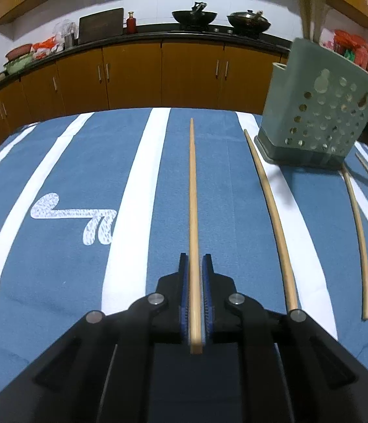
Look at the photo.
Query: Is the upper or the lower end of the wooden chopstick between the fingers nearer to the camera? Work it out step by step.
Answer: Ends: lower column 197, row 353; upper column 191, row 118
Axis, upper to lower (right, down, forward): [-0.01, 0.76, -0.65]
Result: lower
